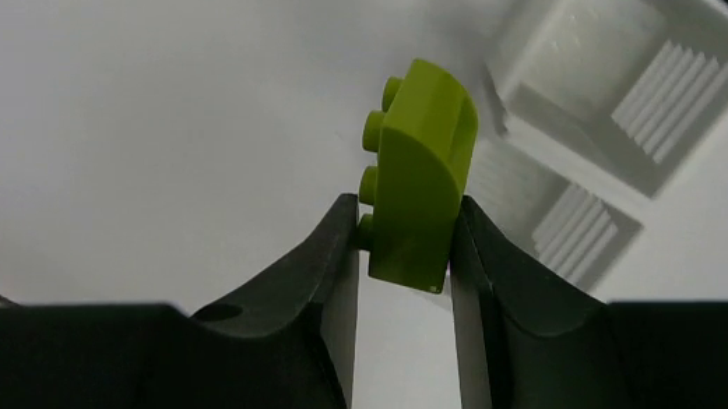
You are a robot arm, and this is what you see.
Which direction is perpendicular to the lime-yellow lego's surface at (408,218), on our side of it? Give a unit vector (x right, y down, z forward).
x=-0.20, y=0.63, z=-0.75
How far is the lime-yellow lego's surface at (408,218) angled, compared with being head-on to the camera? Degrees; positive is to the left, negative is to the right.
10
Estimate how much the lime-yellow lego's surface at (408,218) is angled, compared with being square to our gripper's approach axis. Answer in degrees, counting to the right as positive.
-8
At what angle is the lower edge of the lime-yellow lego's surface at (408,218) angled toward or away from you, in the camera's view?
41° away from me
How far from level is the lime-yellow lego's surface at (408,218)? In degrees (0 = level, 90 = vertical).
15°
